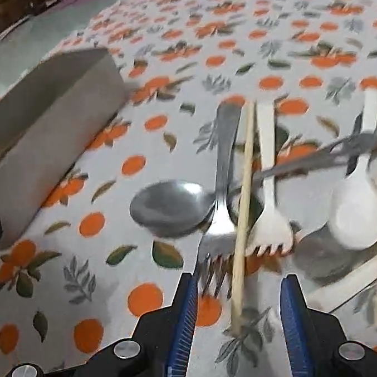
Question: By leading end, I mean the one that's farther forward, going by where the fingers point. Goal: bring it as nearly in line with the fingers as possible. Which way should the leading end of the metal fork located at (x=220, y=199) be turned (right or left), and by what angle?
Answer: turn it 2 deg left

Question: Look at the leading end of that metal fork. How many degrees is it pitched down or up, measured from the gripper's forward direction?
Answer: 37 deg up

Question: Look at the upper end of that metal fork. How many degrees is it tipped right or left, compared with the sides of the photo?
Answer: 5 deg right

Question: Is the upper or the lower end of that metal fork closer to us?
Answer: lower

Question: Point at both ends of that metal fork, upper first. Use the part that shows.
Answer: (x=229, y=102) and (x=213, y=295)

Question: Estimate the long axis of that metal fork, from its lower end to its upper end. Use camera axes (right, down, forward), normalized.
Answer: [0.12, -0.76, 0.64]

